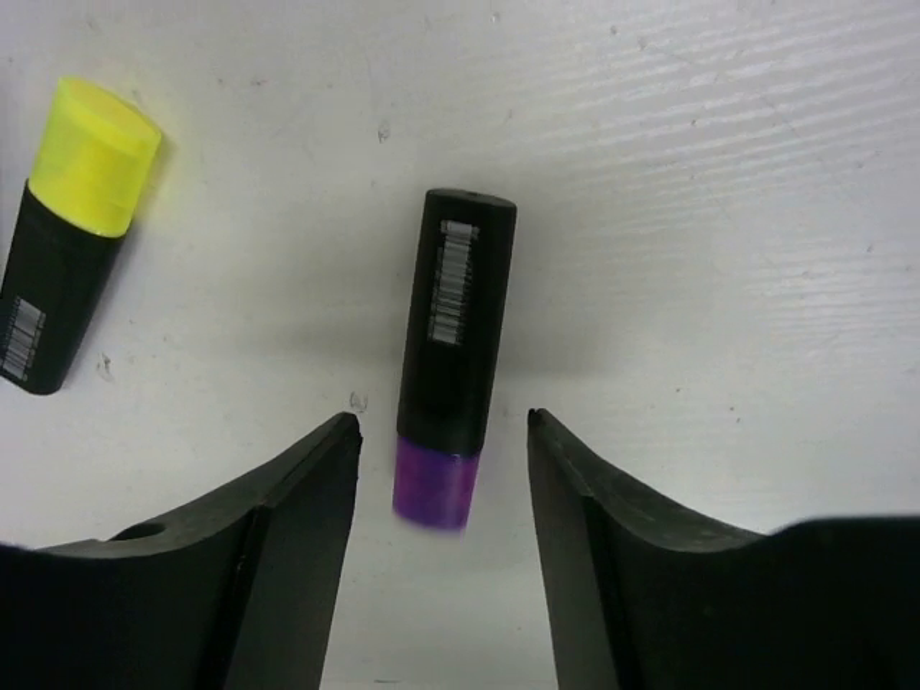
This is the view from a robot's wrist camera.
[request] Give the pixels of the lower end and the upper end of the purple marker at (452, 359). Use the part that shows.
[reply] (432, 528) and (471, 192)
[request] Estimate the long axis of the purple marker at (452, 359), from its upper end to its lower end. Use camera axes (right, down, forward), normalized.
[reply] [-0.11, 0.93, 0.36]
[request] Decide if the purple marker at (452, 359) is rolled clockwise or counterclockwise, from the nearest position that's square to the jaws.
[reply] clockwise
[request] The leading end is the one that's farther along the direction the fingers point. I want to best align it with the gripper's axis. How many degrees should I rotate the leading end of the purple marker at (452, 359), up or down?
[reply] turn it down by 62°
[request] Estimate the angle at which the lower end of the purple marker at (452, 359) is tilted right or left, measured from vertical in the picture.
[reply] left by 7°
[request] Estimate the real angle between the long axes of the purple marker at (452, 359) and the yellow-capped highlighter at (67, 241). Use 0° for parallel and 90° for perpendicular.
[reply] 29°
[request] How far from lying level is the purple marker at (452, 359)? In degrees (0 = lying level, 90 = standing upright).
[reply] 6°
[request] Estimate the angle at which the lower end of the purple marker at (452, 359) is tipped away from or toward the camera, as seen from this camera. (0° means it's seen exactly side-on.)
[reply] away from the camera by 25°
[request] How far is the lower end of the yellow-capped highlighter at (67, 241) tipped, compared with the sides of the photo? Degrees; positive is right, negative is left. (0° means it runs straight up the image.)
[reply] -15
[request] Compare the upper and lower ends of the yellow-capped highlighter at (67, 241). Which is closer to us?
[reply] the upper end
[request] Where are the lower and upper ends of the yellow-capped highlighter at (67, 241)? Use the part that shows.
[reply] (26, 392) and (109, 90)
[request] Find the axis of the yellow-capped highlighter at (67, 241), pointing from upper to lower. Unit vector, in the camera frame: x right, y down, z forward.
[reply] [-0.54, 0.69, 0.47]
